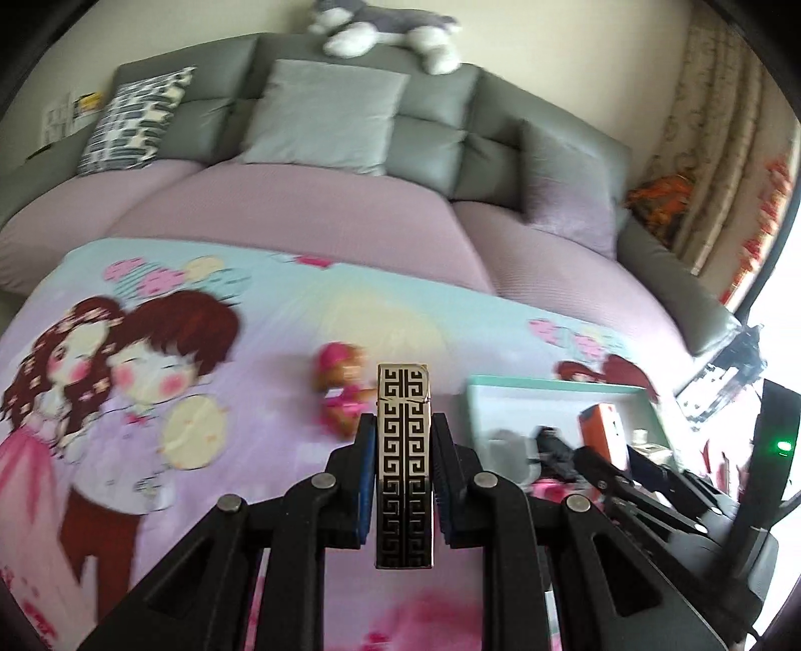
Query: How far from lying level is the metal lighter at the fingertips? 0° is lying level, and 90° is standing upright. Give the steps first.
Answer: Ends: upper [402, 363]; lower [406, 570]
Axis, lower to upper (right, down, forward): (-0.02, -0.84, 0.54)
Up: (0.25, -0.71, -0.66)
Result: 14 deg
